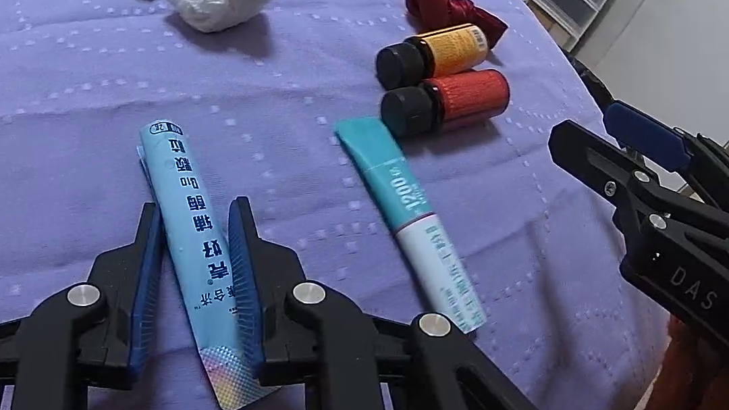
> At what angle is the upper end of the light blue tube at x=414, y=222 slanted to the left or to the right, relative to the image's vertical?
29 degrees left
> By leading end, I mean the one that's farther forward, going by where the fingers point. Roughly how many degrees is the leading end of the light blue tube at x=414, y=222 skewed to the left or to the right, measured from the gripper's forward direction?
19 degrees left
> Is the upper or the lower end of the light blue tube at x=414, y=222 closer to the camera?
Lower
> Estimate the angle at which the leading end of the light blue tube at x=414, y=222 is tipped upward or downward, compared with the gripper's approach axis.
34 degrees up
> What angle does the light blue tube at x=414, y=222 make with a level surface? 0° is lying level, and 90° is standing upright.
5 degrees
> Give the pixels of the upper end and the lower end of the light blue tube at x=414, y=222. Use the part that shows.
x=349, y=114 and x=470, y=332
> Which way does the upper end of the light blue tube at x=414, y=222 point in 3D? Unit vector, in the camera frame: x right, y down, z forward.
(-0.47, -0.83, 0.29)
